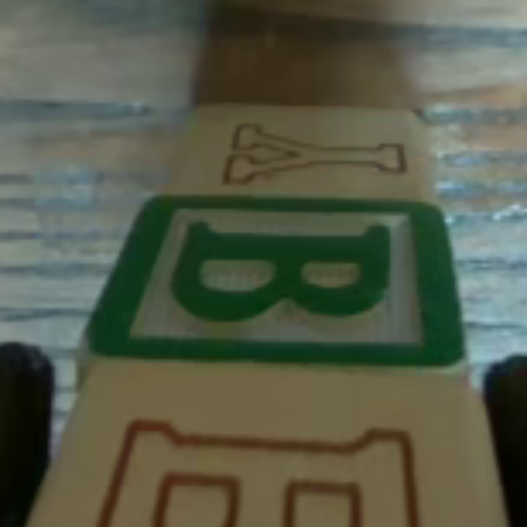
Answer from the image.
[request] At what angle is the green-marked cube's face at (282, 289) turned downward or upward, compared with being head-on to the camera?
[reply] 57 degrees upward
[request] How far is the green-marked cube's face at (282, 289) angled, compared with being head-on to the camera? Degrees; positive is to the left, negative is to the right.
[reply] -1
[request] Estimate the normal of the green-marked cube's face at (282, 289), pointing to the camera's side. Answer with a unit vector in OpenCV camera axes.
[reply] [0.00, -0.85, -0.53]
